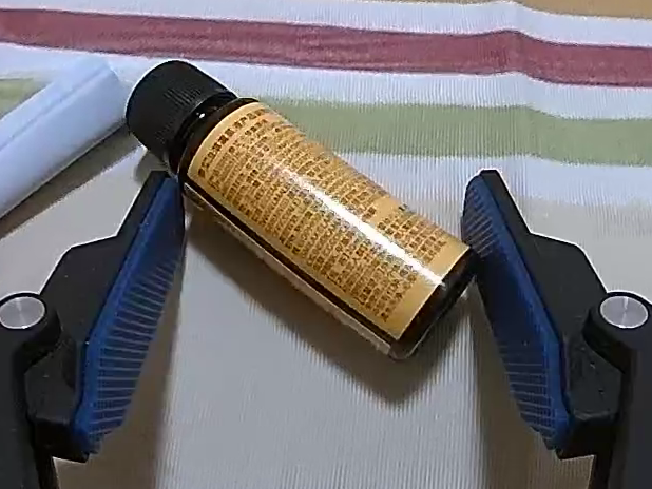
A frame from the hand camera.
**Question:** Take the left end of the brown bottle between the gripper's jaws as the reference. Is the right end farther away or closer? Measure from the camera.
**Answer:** closer

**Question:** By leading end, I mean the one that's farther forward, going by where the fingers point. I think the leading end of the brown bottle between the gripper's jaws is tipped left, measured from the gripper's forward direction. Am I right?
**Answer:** yes

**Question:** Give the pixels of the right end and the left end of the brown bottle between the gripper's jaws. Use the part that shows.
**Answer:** 439,321 and 146,74

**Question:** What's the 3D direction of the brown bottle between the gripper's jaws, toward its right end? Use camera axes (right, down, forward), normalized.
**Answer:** x=0.74, y=0.63, z=-0.22

